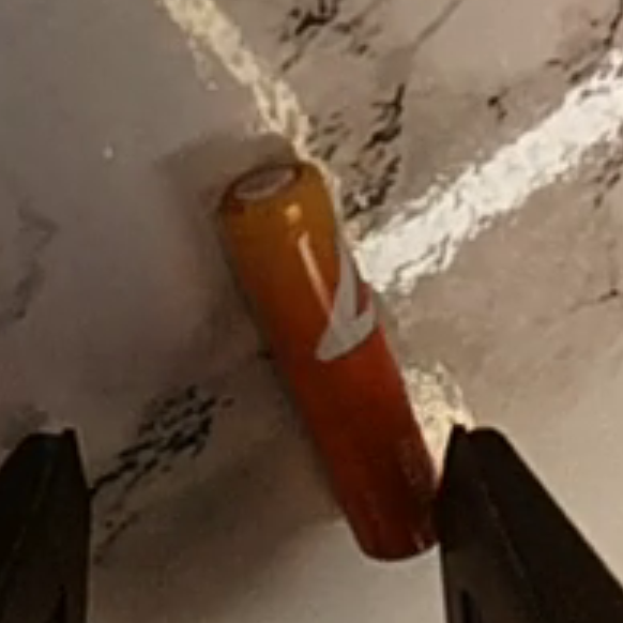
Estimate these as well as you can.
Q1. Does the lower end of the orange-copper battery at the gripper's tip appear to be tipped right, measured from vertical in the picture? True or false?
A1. True

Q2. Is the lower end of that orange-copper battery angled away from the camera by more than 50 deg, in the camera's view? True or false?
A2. False

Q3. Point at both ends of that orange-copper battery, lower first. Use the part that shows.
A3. 412,554 and 254,157

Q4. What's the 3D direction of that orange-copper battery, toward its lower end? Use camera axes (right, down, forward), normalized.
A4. x=0.33, y=0.84, z=0.44

